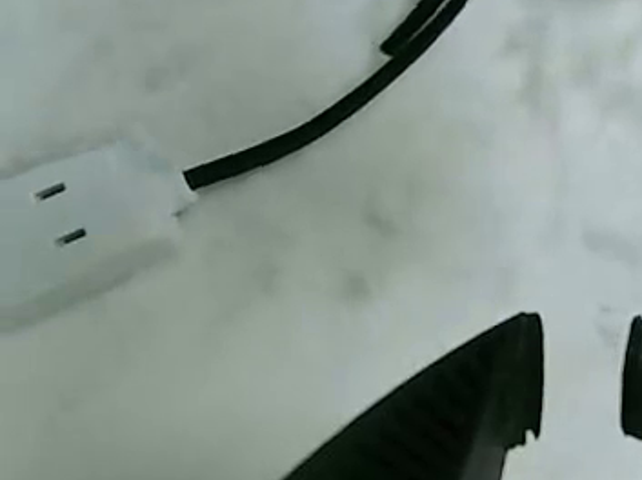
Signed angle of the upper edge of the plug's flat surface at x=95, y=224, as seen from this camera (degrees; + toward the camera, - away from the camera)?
-8
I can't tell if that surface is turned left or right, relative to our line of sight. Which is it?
left
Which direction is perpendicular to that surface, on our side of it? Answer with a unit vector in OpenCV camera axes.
[-0.19, -0.12, -0.97]
